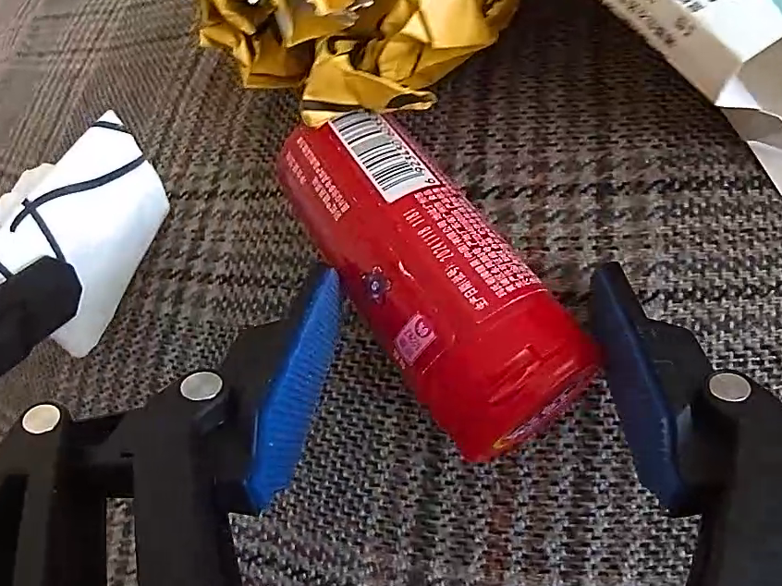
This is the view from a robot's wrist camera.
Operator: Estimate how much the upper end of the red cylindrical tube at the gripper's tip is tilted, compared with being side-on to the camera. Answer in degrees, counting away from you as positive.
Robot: 29
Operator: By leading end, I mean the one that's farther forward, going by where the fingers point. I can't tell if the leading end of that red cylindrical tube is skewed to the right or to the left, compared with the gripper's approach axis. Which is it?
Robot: to the left
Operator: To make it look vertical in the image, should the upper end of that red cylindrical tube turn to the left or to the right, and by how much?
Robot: turn it 39° to the right
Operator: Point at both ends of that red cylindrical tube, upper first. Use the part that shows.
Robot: 312,117 and 555,419
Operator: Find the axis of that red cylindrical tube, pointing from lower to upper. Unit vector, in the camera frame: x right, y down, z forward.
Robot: [-0.53, -0.73, 0.44]
